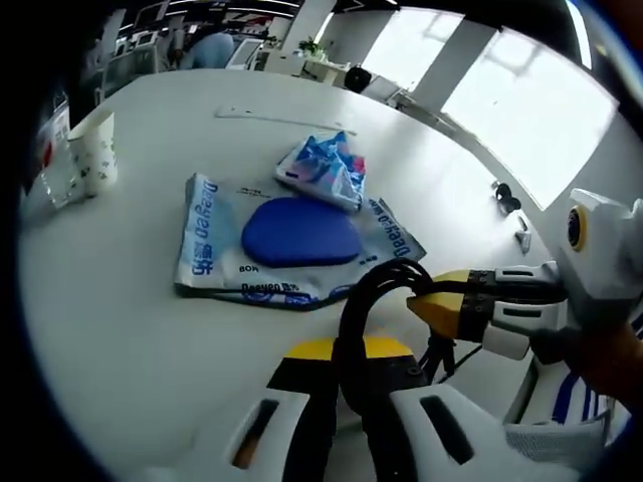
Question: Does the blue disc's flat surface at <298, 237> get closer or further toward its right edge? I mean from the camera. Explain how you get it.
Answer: Normal (right, down, forward): x=0.33, y=-0.58, z=-0.74
Result: further

